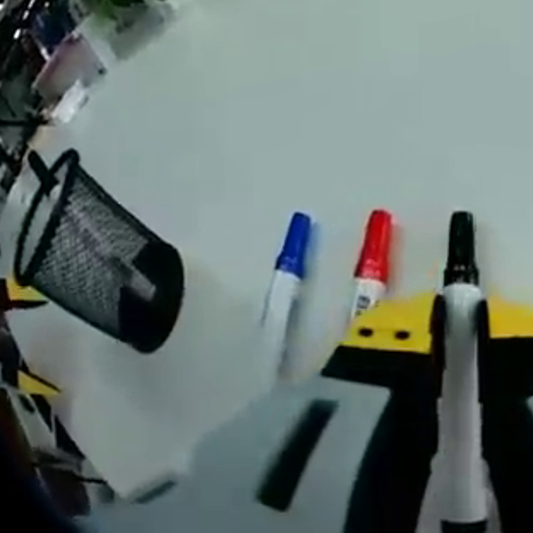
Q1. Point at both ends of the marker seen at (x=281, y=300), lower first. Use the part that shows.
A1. (x=266, y=387) and (x=303, y=213)

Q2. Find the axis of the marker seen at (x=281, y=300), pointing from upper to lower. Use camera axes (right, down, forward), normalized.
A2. x=-0.29, y=0.92, z=-0.26

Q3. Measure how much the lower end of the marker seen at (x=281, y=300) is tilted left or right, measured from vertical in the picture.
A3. 12° left.

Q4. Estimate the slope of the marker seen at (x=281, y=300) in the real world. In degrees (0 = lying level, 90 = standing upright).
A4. 1°.

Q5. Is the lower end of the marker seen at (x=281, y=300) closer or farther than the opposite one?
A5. Closer.

